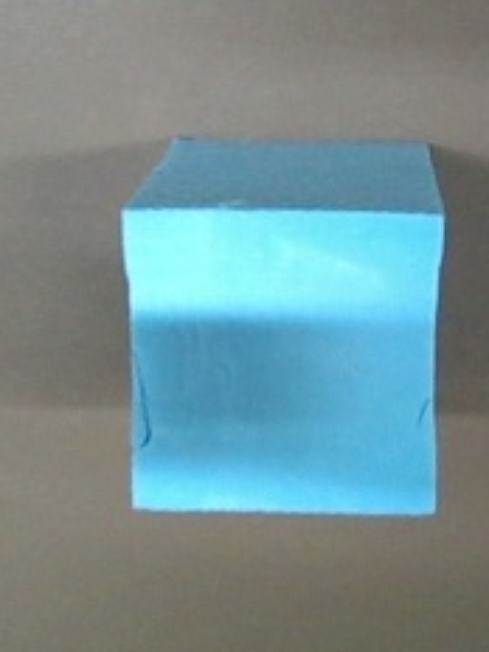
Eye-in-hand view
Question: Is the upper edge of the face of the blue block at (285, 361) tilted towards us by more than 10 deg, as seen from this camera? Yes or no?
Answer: yes

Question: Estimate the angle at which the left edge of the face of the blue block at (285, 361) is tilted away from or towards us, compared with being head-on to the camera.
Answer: away from us by 1 deg

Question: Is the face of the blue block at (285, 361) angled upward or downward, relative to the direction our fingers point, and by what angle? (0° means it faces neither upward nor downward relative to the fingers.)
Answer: downward by 6 deg

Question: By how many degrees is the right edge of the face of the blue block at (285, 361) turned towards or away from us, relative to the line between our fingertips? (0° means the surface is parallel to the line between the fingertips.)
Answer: away from us by 2 deg

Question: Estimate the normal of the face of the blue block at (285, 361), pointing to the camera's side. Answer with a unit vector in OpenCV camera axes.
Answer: (-0.05, 0.38, -0.92)

